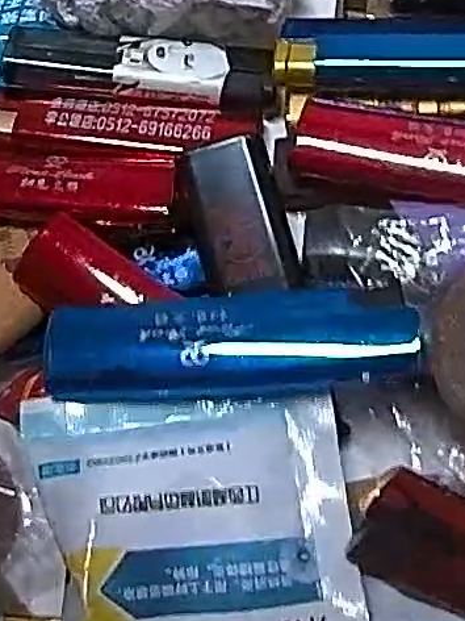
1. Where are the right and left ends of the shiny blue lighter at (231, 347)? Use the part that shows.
(420, 327) and (42, 355)
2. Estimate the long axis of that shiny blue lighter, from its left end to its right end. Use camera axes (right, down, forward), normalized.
[0.99, -0.08, -0.14]
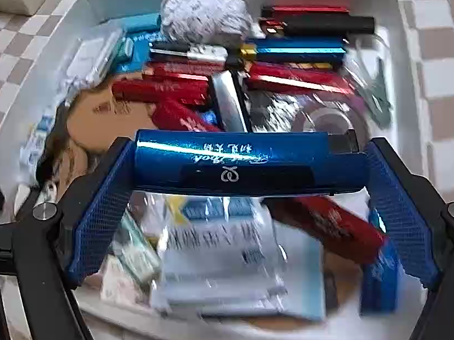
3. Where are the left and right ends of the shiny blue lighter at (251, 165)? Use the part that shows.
(134, 159) and (368, 163)
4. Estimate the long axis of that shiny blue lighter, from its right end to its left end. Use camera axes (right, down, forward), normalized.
[-1.00, -0.03, 0.01]
